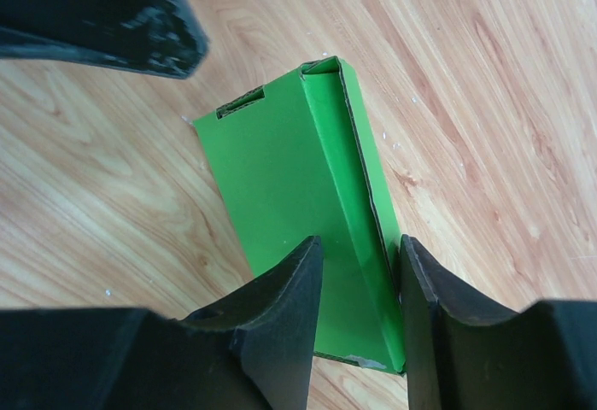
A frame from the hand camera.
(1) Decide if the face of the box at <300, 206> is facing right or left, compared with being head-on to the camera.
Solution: left
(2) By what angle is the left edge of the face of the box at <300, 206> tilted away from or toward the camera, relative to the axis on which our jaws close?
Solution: away by 35°
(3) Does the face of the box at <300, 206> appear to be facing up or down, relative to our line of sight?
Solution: down
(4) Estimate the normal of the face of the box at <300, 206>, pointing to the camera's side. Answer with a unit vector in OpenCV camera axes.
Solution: [-0.69, 0.34, -0.64]
